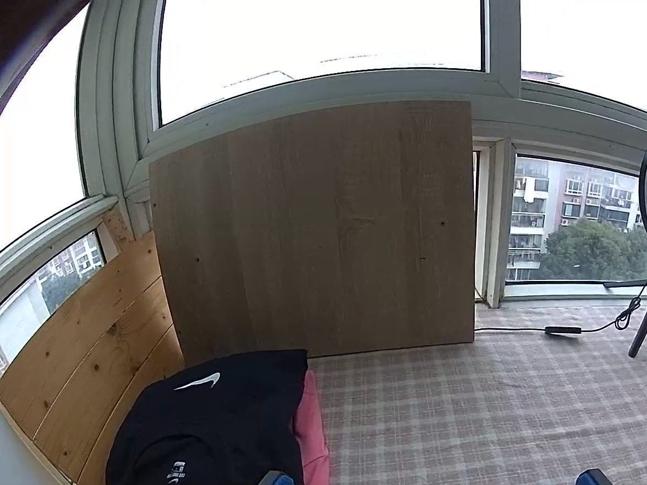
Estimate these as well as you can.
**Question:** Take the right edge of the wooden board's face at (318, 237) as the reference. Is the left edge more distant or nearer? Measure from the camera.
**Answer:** More distant.

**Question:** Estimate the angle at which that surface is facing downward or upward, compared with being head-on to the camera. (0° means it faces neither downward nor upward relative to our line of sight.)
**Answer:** 6° downward.

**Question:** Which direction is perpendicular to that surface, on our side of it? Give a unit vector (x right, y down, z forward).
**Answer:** x=-0.17, y=0.12, z=-0.98

